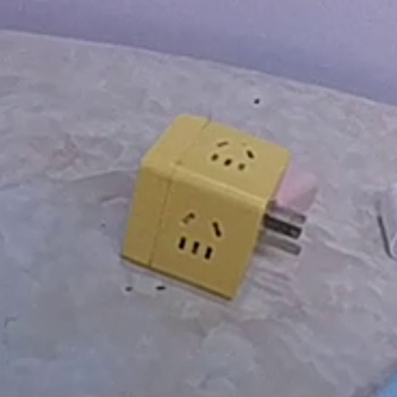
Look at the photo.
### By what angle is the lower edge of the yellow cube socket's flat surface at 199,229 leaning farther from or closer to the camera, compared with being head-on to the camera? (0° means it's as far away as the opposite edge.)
farther from the camera by 32°

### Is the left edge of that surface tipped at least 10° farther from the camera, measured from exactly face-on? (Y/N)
Y

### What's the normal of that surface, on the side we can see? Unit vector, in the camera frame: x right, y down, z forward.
x=-0.30, y=0.47, z=-0.83

